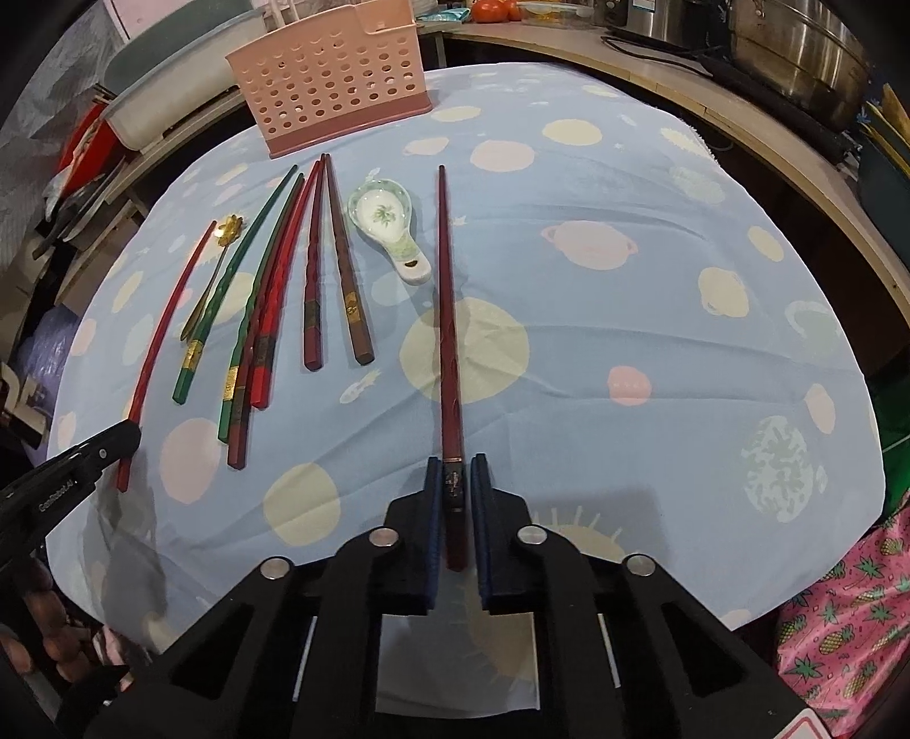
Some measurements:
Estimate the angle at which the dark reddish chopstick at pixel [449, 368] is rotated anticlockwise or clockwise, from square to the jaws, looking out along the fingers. Anticlockwise by 4°.
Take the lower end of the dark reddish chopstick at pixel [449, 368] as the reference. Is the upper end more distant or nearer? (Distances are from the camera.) More distant.
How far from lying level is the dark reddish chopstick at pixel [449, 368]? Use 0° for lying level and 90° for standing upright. 1°.
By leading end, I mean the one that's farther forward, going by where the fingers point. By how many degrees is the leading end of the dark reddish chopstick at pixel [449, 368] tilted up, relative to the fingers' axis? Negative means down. 48
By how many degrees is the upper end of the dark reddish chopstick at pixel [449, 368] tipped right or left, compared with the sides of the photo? Left by 2°.
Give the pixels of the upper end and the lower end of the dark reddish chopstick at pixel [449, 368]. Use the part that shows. [441, 166] and [458, 571]
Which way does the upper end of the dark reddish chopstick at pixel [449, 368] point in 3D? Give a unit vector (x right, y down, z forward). (-0.04, -0.87, 0.49)
